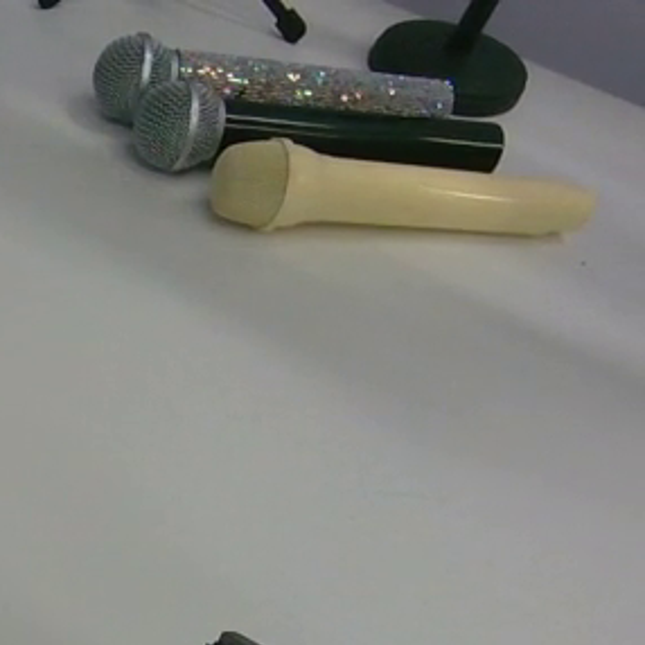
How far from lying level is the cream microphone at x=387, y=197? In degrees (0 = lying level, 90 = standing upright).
5°
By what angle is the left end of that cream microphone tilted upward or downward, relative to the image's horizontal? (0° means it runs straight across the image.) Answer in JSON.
{"direction": "up", "degrees": 5}
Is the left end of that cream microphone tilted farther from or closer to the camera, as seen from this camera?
Closer
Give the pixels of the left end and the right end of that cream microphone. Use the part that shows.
x=212, y=181 and x=591, y=214
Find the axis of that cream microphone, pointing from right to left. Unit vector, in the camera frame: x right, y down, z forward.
[-0.82, -0.09, -0.56]
